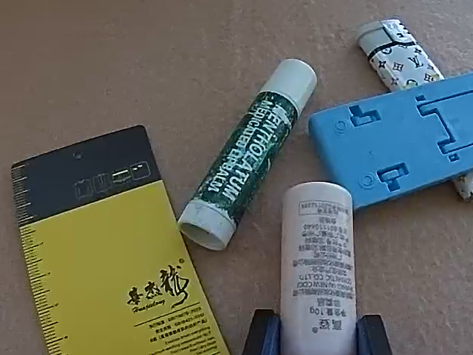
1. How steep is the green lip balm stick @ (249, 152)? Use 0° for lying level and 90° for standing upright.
1°
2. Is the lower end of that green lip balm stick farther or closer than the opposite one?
Closer
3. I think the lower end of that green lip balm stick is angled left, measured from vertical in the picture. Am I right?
Yes
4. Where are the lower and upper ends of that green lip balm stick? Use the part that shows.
(195, 243) and (305, 62)
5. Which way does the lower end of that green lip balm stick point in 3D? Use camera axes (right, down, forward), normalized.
(-0.45, 0.76, -0.46)
